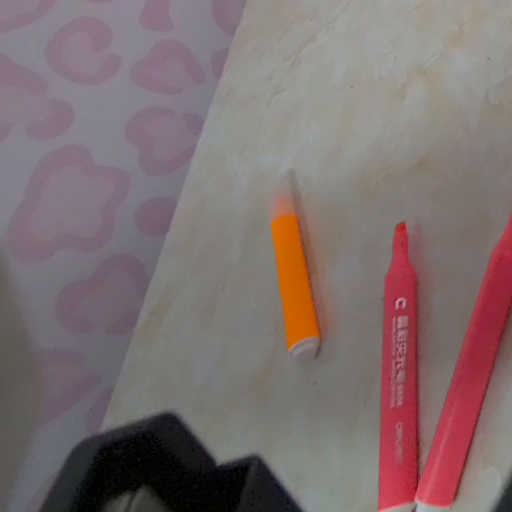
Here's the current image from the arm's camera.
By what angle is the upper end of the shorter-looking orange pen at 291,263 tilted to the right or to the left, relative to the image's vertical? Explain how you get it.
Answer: Ends: upper 279,173; lower 305,359
Result: left by 8 deg
